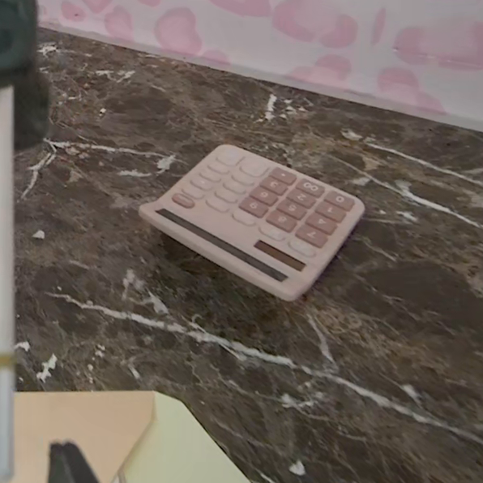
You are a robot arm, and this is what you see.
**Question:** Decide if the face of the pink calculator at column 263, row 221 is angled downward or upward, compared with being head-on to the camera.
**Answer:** up

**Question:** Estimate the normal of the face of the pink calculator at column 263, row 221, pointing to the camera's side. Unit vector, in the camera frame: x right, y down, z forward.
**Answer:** x=0.20, y=-0.71, z=-0.67

